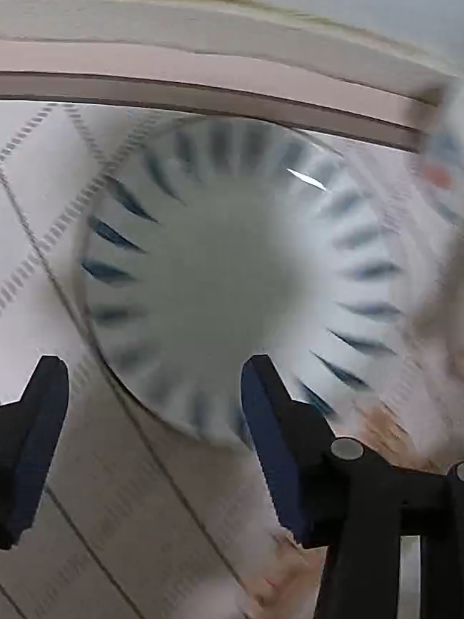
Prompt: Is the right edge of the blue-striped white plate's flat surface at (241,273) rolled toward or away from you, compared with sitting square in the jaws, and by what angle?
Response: 7° away

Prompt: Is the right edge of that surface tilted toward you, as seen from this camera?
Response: No

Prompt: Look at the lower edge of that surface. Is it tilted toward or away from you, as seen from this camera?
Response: Toward

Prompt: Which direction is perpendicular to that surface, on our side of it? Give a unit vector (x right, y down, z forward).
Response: x=0.31, y=-0.16, z=-0.94

